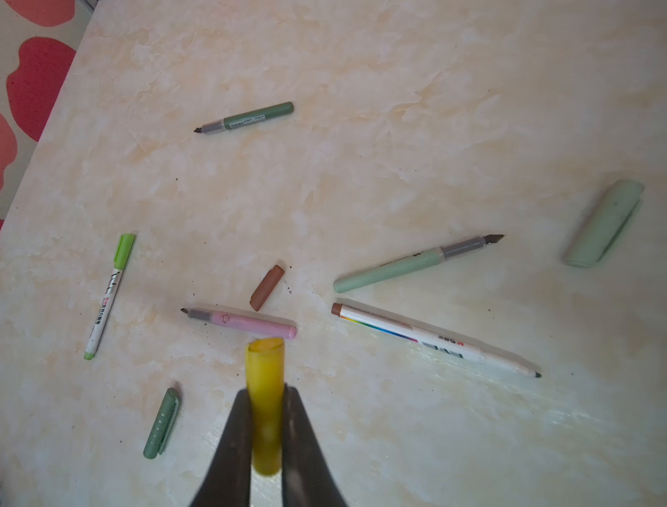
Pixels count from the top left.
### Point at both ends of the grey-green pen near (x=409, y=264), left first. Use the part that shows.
(x=333, y=287) and (x=503, y=234)

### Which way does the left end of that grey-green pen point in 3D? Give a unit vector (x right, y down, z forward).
x=-0.94, y=0.32, z=0.13

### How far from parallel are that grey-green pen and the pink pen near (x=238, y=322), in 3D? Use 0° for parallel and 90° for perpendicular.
24°

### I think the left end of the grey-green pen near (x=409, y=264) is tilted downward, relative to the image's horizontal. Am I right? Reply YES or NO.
YES

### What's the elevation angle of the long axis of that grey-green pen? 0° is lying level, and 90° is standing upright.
2°

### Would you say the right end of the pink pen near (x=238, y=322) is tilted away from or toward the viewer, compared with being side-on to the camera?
toward the viewer

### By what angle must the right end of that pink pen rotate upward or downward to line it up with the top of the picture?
turn it upward by 12°

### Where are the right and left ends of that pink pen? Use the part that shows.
(x=296, y=334) and (x=180, y=309)

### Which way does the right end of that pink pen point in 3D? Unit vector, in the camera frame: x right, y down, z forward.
x=0.98, y=0.09, z=-0.15

